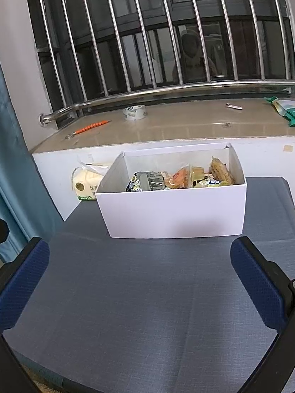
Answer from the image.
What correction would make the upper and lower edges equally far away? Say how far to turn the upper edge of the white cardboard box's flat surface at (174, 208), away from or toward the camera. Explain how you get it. Normal (right, down, forward): [-0.16, 0.58, -0.80]
Result: Turn it away from the camera by 39°
